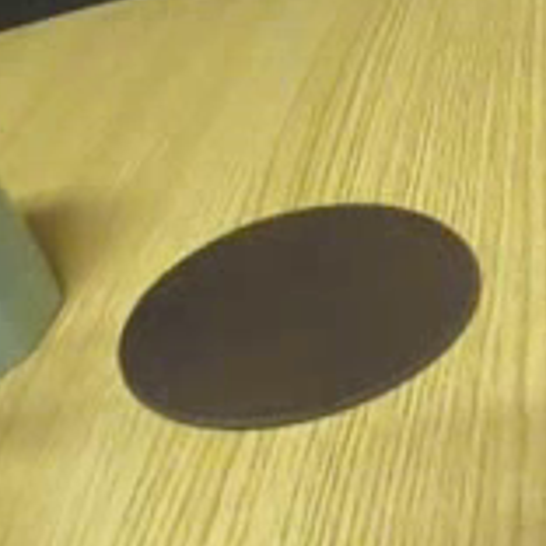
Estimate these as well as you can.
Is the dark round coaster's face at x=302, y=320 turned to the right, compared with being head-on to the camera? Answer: No
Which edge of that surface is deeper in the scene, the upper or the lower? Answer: Upper
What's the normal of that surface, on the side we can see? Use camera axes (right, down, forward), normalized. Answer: (-0.28, -0.77, -0.57)
